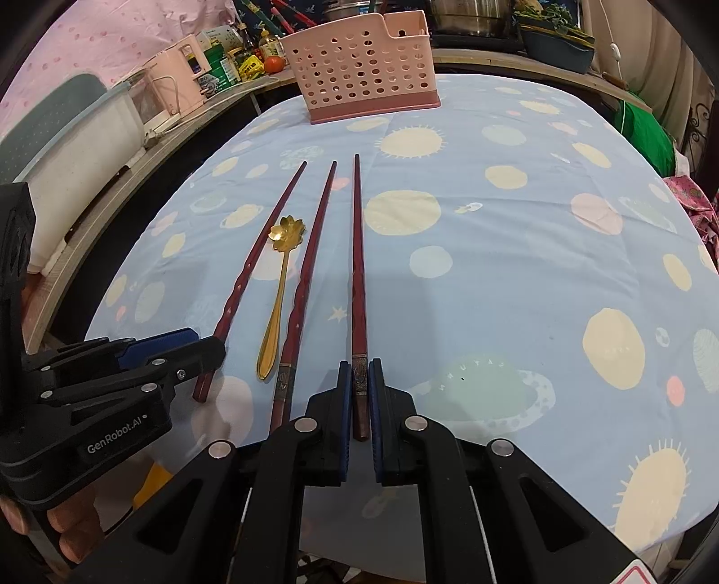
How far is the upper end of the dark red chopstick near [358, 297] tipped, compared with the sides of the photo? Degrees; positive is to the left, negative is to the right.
1

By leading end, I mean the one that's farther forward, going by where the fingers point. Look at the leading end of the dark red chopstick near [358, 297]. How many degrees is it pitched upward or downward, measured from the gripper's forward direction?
41° up.

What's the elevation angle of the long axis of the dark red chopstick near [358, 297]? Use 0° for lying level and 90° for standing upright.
1°.

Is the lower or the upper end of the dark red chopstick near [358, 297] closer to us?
Lower.

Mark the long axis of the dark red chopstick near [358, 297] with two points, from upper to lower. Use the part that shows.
[356, 154] and [361, 440]

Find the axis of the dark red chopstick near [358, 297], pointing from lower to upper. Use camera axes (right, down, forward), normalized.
(-0.02, -0.81, 0.59)

